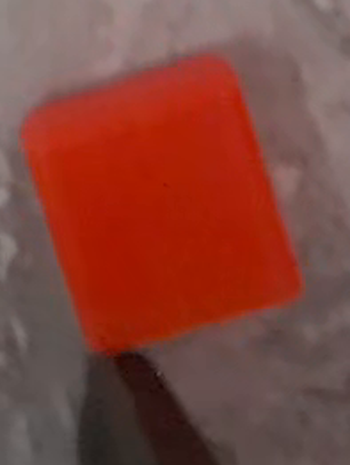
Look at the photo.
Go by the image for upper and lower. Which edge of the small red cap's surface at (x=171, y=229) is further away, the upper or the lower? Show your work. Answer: Normal (right, down, forward): x=0.15, y=0.35, z=-0.92
Result: Lower.
